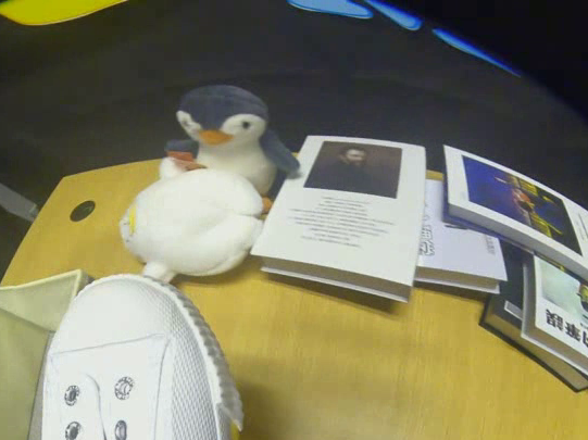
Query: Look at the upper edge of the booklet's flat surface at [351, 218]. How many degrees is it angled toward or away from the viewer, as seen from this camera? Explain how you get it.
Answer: Normal (right, down, forward): (-0.22, -0.69, -0.70)
Result: 45 degrees away from the viewer
